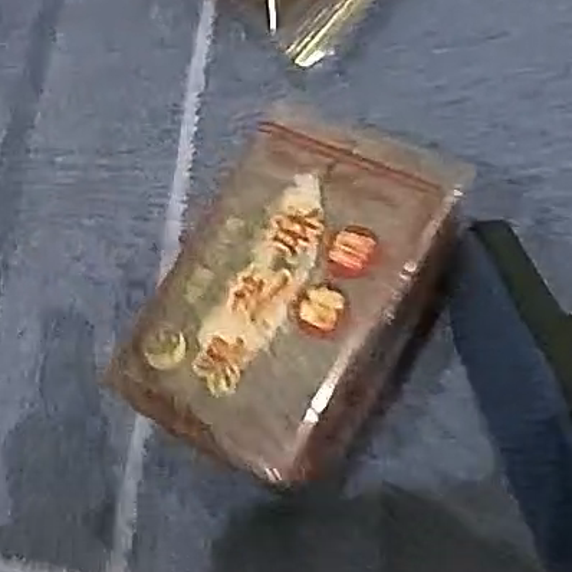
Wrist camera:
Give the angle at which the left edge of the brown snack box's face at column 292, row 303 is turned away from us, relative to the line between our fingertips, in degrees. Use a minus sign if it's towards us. 18
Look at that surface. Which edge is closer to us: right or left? the right edge
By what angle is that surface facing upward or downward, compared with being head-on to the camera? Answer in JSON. {"direction": "up", "degrees": 13}
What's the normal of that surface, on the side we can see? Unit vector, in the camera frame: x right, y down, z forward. [-0.23, -0.24, -0.94]
